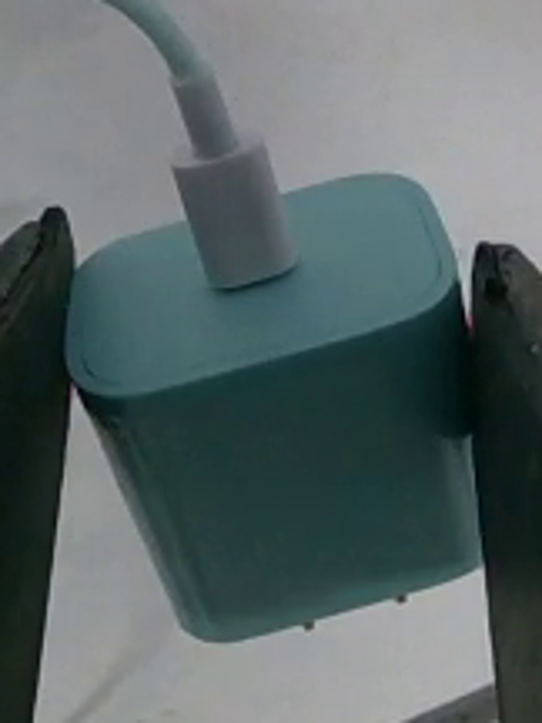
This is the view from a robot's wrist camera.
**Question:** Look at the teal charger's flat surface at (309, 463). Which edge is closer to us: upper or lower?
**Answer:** Upper.

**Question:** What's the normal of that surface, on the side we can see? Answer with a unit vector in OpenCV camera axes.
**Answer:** x=0.12, y=0.60, z=-0.79

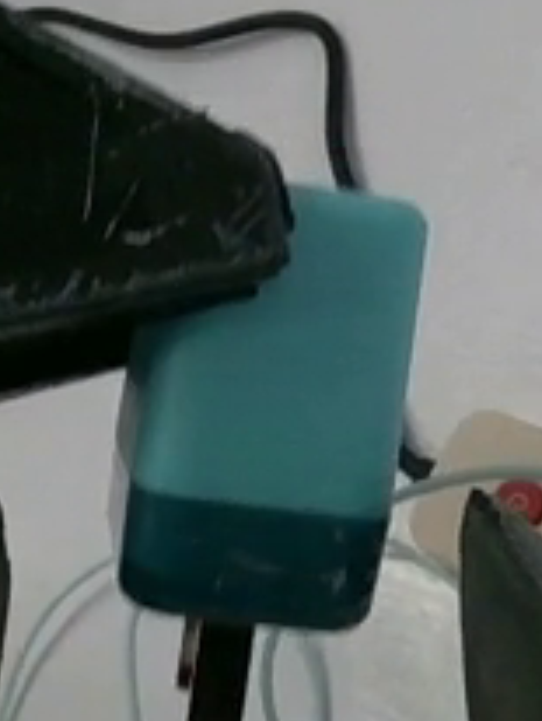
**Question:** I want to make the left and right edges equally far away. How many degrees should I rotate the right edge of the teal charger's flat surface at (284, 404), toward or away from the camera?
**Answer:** Turn it 5 deg toward the camera.

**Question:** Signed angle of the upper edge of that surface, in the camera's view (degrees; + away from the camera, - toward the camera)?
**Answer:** -4

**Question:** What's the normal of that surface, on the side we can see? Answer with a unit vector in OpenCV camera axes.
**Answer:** x=0.08, y=0.05, z=-1.00

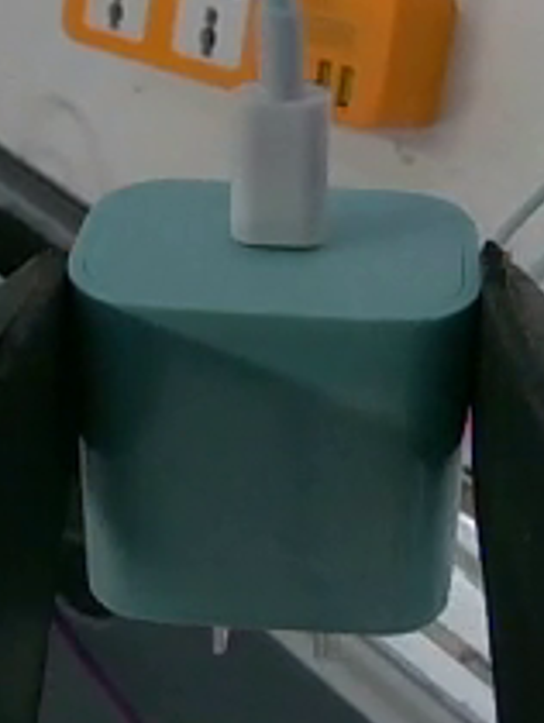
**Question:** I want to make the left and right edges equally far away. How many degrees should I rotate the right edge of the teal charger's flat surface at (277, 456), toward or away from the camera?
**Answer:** Turn it 6 deg away from the camera.

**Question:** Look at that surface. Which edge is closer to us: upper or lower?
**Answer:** Upper.

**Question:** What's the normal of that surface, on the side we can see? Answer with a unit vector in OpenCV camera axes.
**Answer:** x=-0.09, y=0.55, z=-0.83

